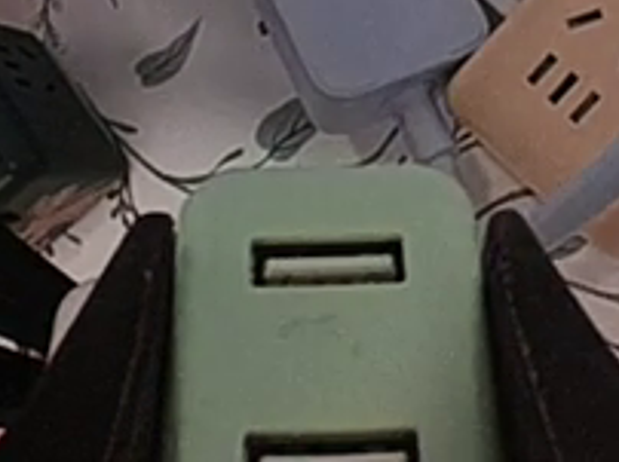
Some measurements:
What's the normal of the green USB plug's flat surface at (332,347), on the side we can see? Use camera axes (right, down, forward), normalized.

[-0.03, -0.42, -0.91]

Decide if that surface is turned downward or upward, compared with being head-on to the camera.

Upward

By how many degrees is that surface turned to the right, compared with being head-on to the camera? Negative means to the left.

-1

